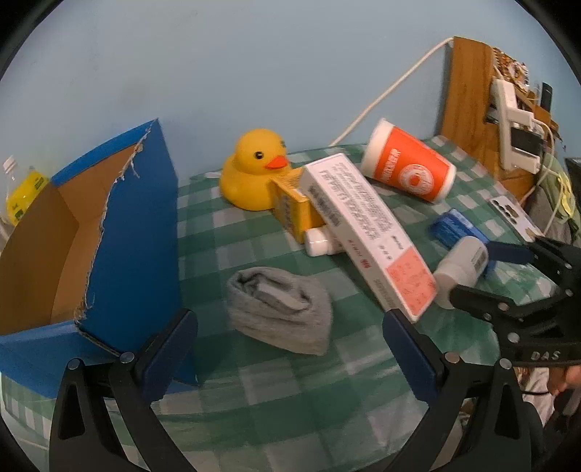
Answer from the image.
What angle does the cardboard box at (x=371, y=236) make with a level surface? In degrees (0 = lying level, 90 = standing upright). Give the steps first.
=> Ends: lower (x=421, y=317); upper (x=313, y=159)
Axis, upper to lower (right, down, forward): (0.54, 0.81, -0.20)
Up: (-0.05, -0.70, -0.71)
Result: 27°
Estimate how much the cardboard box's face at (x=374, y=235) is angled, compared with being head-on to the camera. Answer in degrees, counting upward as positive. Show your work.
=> Normal (right, down, forward): (0.18, -0.36, -0.92)
Result: 25
